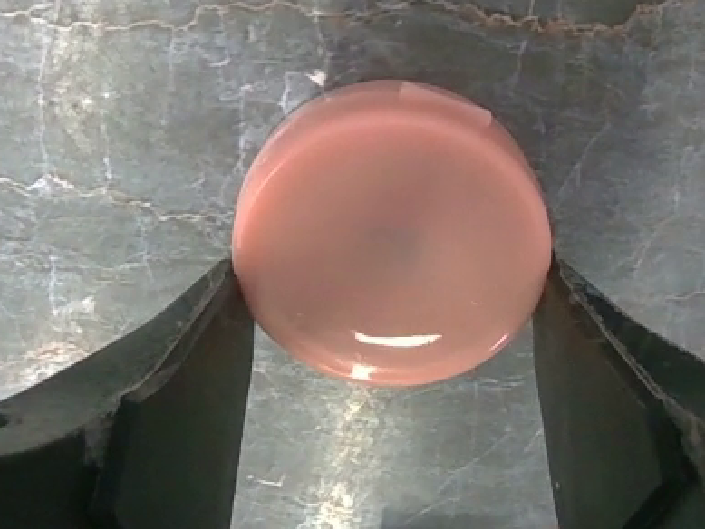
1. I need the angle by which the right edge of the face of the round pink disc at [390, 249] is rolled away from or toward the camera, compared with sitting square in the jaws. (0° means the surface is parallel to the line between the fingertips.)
2° away.
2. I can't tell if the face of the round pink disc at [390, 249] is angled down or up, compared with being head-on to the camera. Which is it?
Down.
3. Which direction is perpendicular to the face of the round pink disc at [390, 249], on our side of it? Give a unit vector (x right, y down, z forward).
[-0.03, 0.38, -0.92]
